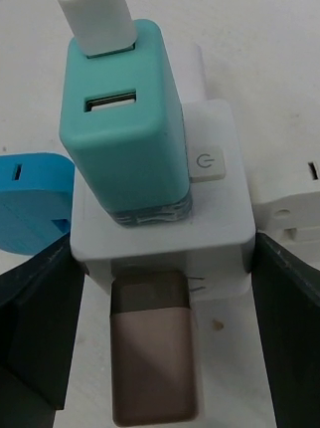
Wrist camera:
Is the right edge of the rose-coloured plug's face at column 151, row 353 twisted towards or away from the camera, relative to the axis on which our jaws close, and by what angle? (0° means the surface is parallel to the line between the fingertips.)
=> Towards by 5°
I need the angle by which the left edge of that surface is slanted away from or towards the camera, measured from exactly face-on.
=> Away by 7°
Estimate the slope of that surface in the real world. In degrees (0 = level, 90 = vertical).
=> 15°
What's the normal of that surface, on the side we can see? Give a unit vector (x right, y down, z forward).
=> (-0.11, -0.37, -0.92)
